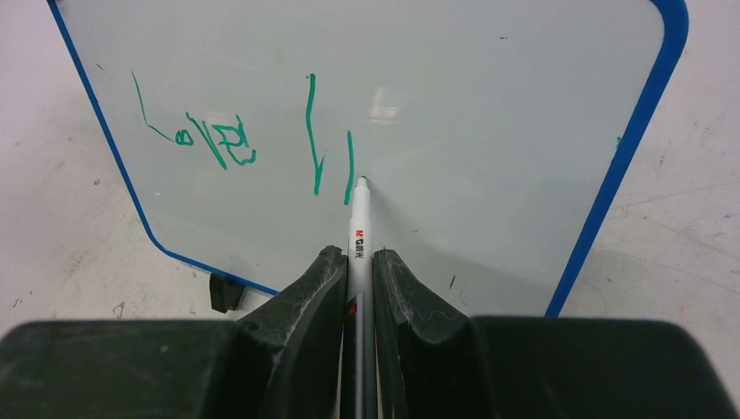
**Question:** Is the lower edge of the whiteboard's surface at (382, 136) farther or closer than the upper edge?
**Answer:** farther

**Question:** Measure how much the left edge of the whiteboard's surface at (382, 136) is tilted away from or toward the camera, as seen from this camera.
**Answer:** 23° away

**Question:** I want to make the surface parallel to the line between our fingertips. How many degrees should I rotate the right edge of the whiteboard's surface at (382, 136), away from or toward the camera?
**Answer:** turn it 24° away from the camera

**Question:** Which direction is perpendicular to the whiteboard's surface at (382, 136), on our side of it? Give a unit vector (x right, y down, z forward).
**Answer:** x=-0.39, y=0.55, z=-0.74

